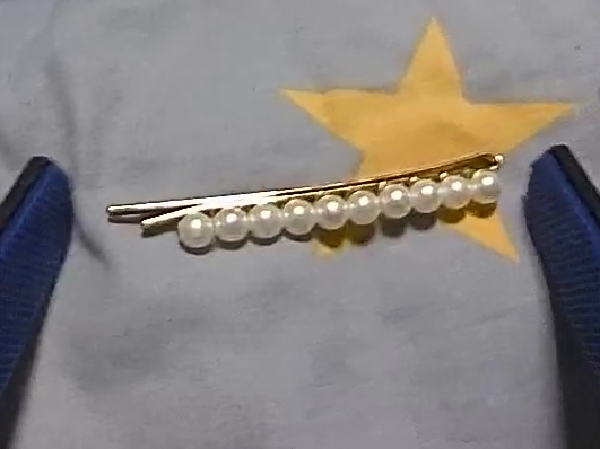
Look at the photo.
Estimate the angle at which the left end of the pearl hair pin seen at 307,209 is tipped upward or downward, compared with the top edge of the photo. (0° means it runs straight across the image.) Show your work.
Ends: left 109,228; right 504,178
Result: down by 7 degrees
